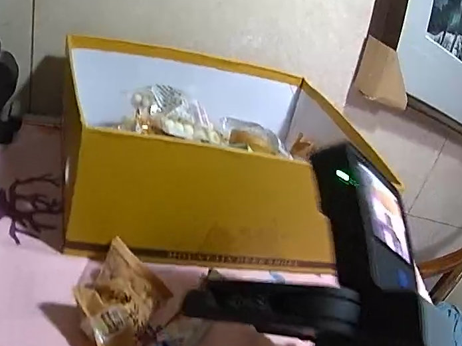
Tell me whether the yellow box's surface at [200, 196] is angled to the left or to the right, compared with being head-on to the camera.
to the right

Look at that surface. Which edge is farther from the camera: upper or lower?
the lower edge

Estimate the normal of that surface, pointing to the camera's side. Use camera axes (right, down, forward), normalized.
x=0.30, y=0.59, z=-0.75

